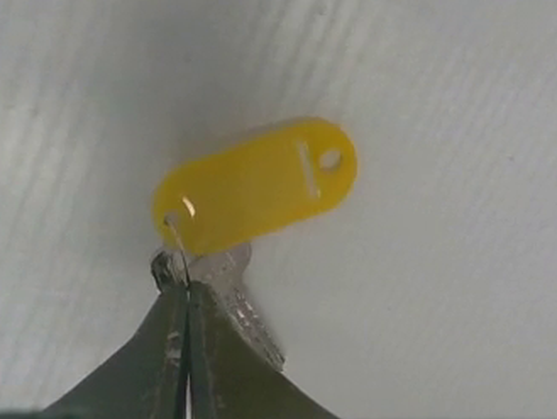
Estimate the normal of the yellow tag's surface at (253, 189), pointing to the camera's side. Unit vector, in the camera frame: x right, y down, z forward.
(0.14, 0.33, -0.93)

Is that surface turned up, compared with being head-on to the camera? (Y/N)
N

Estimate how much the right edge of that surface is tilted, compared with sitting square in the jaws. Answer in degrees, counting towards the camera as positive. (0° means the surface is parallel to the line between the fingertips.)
-1

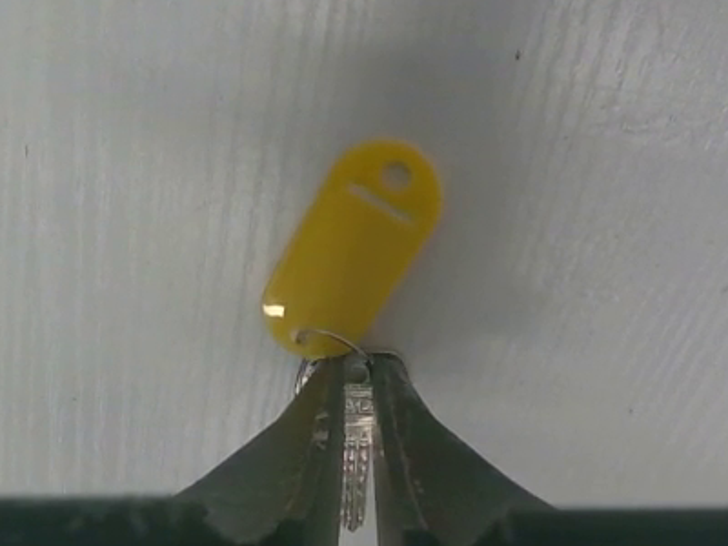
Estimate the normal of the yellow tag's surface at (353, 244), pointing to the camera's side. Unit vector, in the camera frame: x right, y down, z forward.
(-0.08, 0.40, -0.91)

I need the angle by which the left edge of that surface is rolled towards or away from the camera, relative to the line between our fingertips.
Away from the camera by 5°.

